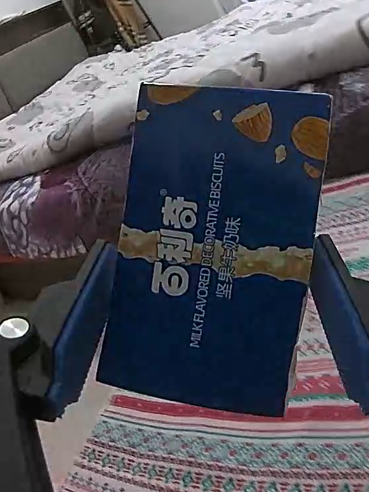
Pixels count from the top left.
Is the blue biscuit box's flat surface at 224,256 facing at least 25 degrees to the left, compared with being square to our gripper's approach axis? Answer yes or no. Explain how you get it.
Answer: Normal (right, down, forward): [-0.26, 0.02, -0.96]
Fingers: [0.06, -0.49, 0.87]
Result: No.
